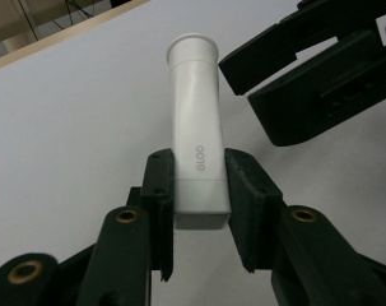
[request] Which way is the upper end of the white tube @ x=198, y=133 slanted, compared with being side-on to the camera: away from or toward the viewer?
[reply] away
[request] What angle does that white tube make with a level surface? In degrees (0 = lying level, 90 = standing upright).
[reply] 14°
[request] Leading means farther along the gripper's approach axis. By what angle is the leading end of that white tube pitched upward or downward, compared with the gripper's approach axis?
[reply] 42° up
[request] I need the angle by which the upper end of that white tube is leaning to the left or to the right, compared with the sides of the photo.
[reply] 3° left
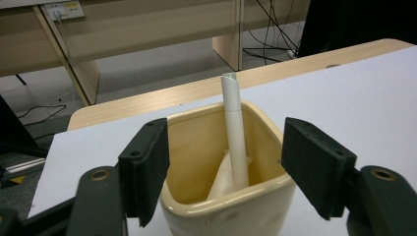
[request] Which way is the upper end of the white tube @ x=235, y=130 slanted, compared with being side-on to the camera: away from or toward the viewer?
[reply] toward
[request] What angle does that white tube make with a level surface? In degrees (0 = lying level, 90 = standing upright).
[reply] 58°
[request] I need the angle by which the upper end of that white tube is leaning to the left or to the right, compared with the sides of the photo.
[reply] 7° left
